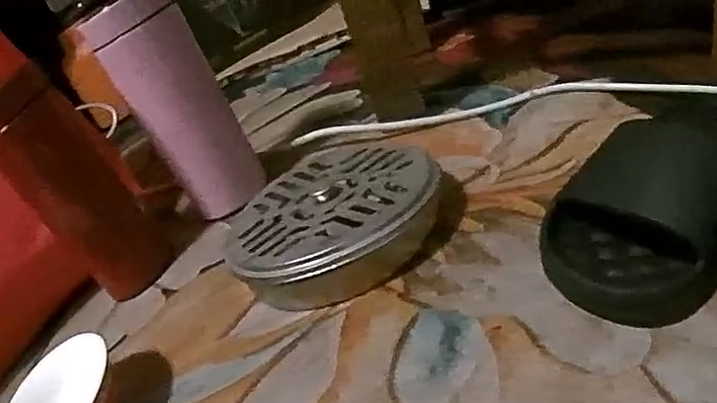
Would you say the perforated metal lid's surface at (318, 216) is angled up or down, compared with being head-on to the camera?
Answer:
Up.
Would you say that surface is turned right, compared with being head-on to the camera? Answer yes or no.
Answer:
No.
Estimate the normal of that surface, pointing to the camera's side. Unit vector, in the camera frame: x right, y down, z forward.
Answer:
(-0.33, -0.80, -0.50)
